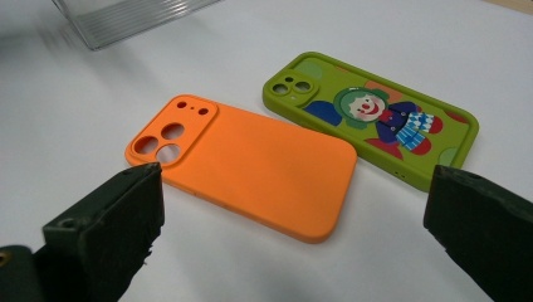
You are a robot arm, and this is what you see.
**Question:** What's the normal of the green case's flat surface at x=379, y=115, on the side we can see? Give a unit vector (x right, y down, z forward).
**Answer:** [-0.05, -0.60, -0.80]

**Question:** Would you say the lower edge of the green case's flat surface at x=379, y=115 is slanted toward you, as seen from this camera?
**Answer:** Yes

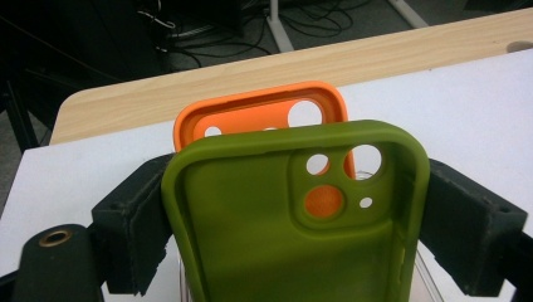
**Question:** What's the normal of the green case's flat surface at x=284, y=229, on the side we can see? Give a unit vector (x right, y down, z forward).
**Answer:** [0.06, 0.39, -0.92]

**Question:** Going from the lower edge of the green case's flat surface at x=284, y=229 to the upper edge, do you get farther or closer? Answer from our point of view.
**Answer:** Closer

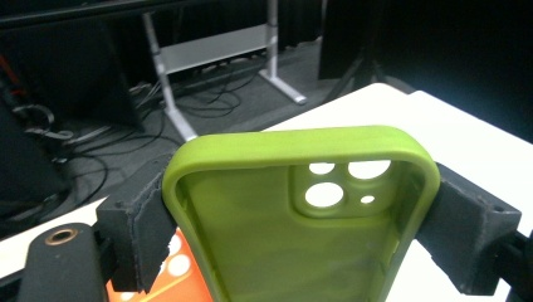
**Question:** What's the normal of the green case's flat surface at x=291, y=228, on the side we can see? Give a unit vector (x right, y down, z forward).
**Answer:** [0.01, 0.56, -0.83]

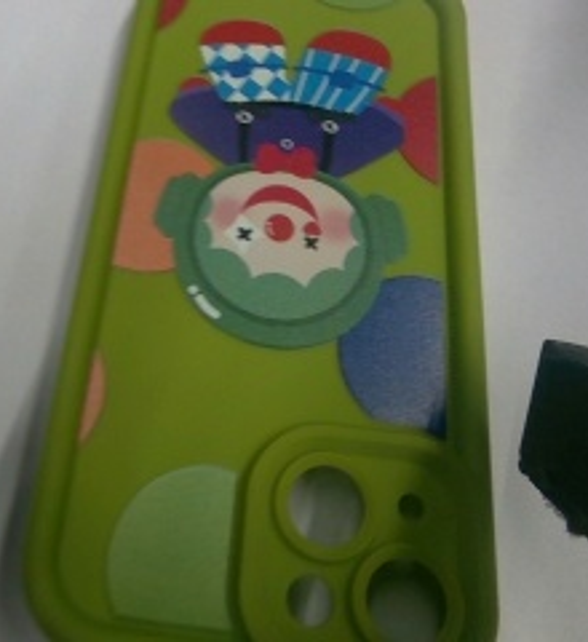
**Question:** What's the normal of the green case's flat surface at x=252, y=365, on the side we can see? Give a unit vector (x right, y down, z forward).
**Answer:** [0.18, -0.35, -0.92]

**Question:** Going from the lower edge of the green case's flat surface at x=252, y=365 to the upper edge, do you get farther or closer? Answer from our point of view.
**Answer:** Farther

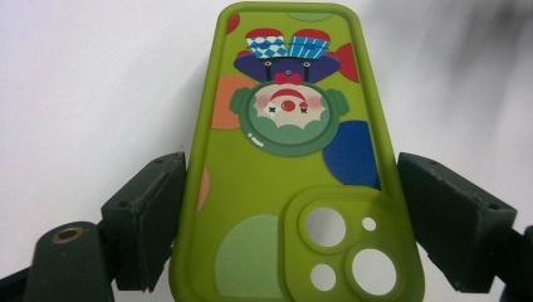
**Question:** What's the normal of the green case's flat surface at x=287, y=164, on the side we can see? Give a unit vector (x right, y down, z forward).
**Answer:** [-0.03, -0.51, -0.86]

